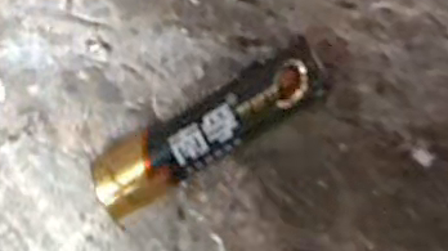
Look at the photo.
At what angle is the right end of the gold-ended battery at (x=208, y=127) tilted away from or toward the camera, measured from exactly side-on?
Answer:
Toward by 9°.
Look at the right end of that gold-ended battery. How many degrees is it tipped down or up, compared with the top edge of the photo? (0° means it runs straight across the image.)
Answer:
Up by 32°.
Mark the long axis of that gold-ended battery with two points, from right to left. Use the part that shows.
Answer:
(x=317, y=59) and (x=96, y=196)
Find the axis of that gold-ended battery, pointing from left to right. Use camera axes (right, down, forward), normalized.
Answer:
x=0.86, y=-0.49, z=-0.13
